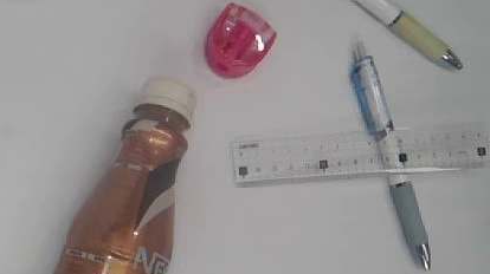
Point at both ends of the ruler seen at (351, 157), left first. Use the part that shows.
(232, 164) and (489, 148)
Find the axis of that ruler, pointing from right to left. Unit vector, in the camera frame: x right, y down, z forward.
x=-0.96, y=0.04, z=-0.27
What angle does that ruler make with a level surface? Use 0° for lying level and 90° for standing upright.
5 deg.
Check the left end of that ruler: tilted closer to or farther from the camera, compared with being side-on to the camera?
Closer.
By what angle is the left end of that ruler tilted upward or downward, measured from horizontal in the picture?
3 deg down.
